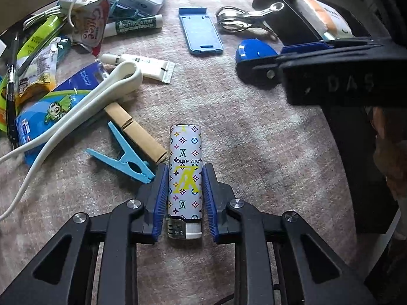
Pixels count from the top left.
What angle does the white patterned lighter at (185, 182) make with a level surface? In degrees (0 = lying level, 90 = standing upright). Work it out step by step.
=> Ends: upper (186, 124); lower (184, 239)
Axis, lower to upper (right, down, forward): [-0.02, -0.97, 0.26]
Up: [0.17, -0.21, -0.96]
Result: 3°
